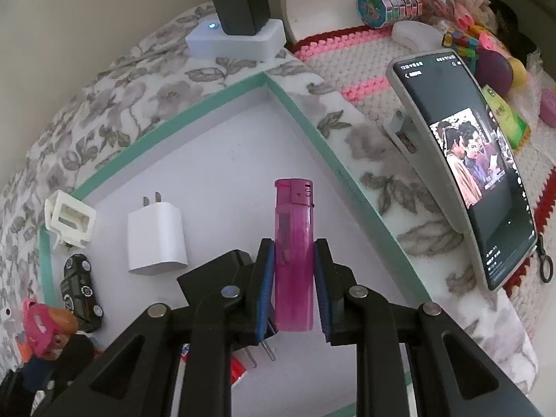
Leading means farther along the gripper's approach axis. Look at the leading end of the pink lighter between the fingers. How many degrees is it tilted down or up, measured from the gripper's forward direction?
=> 63 deg up
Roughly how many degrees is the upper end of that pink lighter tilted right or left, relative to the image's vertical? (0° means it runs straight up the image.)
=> 1 deg right
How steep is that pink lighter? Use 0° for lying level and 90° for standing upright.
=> 13 deg
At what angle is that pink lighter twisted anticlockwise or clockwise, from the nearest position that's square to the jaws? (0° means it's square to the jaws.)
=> 1 deg clockwise
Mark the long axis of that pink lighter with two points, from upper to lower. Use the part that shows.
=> (295,178) and (292,332)
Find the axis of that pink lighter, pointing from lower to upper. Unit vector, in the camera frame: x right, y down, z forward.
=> (0.03, -0.99, 0.10)
